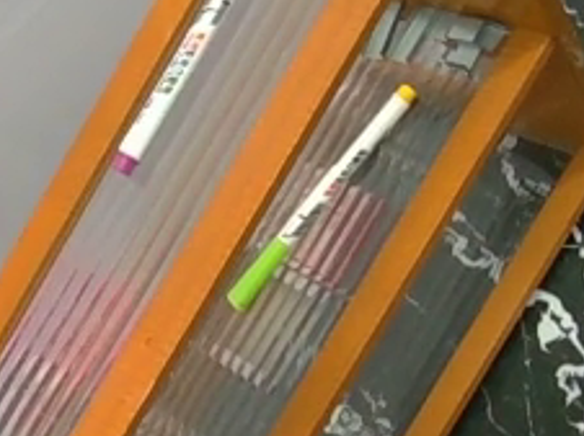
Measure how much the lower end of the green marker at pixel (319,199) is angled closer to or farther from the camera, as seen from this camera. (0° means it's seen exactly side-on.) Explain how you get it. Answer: Ends: lower (231,306); upper (411,87)
Axis, upper to lower (right, down, forward): x=-0.63, y=0.78, z=-0.01
Result: closer by 2 deg
